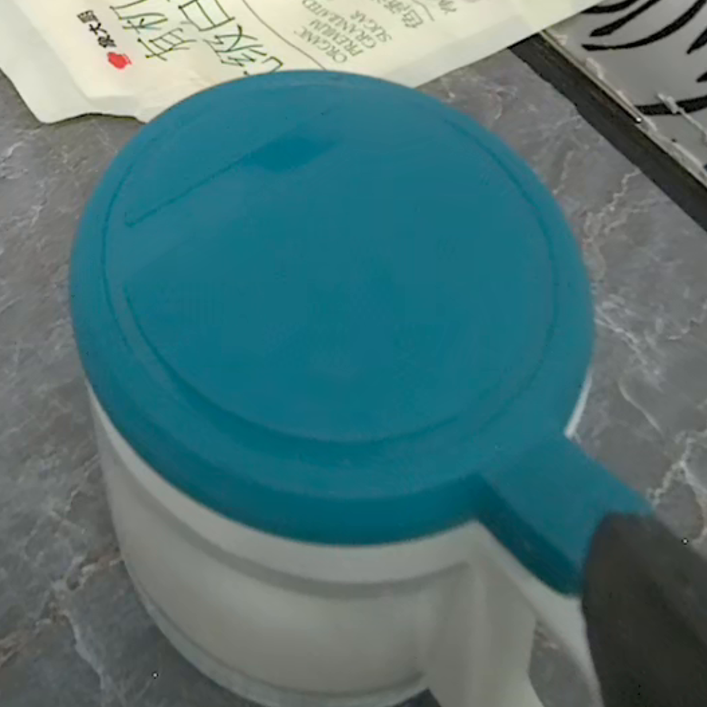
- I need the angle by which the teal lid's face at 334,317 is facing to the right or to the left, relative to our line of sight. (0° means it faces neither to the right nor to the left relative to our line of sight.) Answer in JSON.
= {"direction": "right", "degrees": 5}
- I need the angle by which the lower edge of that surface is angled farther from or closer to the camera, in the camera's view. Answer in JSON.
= {"direction": "closer", "degrees": 33}
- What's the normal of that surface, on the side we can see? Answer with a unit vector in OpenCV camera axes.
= (0.08, -0.52, -0.85)
